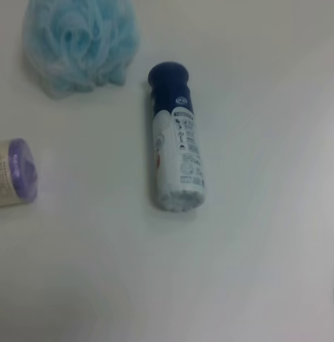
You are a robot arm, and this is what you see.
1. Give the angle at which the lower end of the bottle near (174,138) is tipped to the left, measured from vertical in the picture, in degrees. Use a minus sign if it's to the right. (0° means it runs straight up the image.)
-6
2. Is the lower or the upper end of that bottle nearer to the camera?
Lower
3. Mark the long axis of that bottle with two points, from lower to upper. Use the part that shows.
(182,211) and (166,62)
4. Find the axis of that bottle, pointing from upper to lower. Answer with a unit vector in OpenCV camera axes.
(0.08, 0.84, -0.54)
